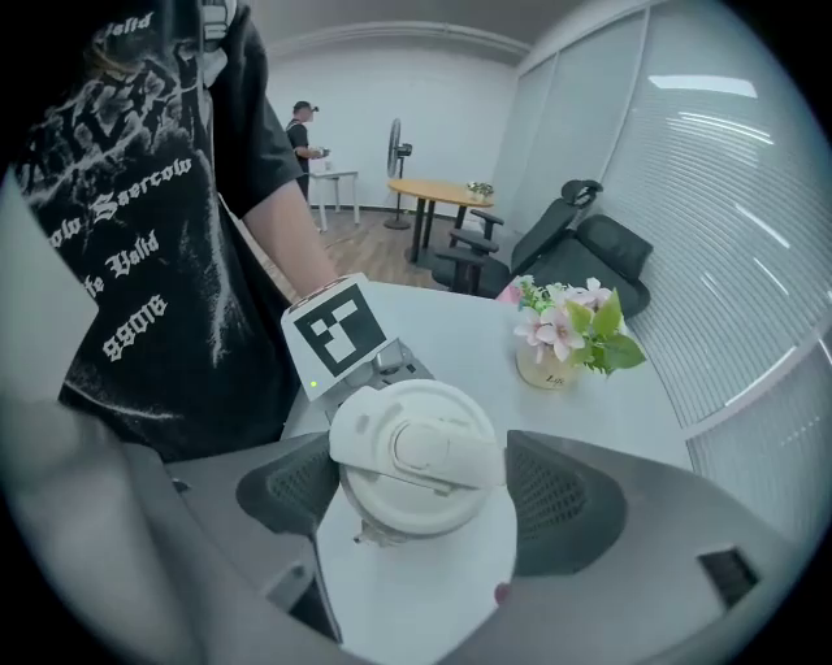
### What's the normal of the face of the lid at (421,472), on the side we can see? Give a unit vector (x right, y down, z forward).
x=0.00, y=-0.49, z=-0.87

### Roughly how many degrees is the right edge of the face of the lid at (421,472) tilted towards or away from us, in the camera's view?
away from us by 2 degrees

